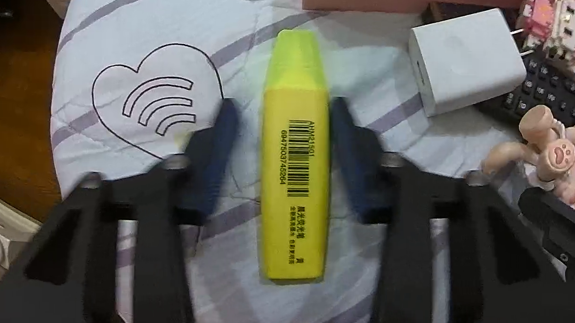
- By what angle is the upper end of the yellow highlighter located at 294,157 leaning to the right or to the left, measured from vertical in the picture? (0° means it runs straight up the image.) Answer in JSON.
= {"direction": "none", "degrees": 0}
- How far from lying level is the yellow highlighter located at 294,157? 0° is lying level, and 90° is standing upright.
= 3°
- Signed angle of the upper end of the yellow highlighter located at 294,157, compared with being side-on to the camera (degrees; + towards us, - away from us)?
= -10
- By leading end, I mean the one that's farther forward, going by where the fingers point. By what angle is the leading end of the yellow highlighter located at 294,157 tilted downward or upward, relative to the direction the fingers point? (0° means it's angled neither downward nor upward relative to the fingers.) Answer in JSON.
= {"direction": "up", "degrees": 42}
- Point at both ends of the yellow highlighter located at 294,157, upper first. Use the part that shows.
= 292,29 and 294,282
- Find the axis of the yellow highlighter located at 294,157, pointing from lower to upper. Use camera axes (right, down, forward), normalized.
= (0.00, -0.99, 0.12)
